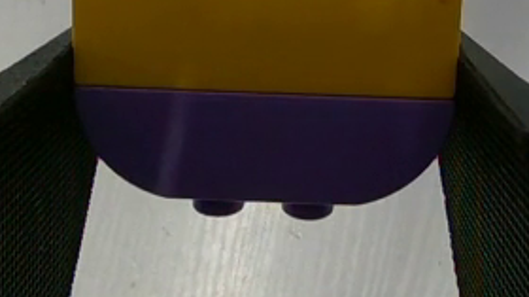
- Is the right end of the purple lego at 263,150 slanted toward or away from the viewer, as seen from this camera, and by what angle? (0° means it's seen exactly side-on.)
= 3° toward
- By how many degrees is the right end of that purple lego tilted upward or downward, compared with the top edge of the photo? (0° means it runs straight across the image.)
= 2° down
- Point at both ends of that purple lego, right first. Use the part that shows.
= 452,155 and 70,143
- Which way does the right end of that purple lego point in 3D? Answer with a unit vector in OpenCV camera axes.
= (1.00, 0.04, -0.05)
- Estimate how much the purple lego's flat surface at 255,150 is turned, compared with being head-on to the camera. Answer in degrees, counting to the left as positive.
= 5
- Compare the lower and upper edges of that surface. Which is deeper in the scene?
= Lower
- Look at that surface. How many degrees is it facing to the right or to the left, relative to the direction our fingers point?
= 1° left
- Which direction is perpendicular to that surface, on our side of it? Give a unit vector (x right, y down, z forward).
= (-0.07, 0.49, -0.87)
